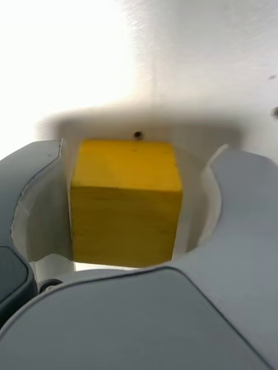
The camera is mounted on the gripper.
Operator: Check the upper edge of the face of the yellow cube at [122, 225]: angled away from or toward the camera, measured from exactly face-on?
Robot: Toward
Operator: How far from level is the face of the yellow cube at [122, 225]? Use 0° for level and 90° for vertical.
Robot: 5°
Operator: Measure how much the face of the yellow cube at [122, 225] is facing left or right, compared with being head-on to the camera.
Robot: Right by 1°
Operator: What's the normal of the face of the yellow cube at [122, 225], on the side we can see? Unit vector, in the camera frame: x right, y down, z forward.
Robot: x=0.06, y=0.47, z=-0.88
